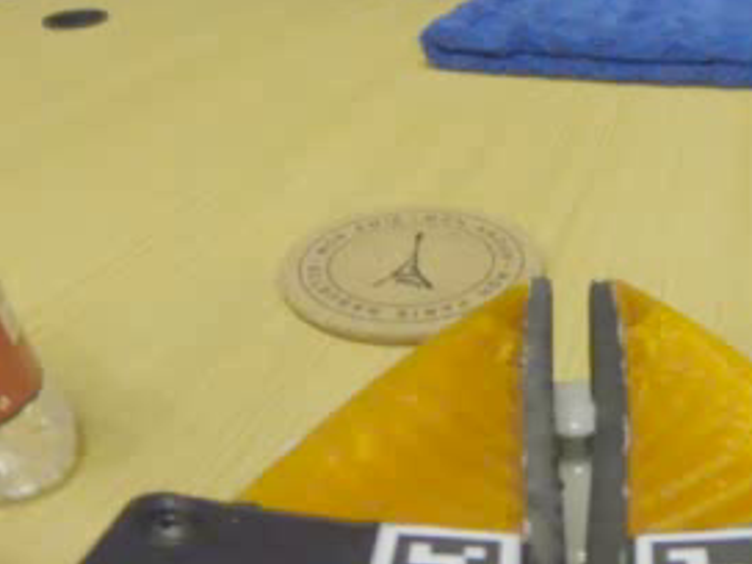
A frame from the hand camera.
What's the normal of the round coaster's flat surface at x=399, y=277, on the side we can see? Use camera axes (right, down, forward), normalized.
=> (-0.17, -0.82, -0.55)
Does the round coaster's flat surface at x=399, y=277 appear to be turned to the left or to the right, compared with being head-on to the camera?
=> Left.
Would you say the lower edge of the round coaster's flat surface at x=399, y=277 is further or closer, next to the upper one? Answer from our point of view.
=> Closer.
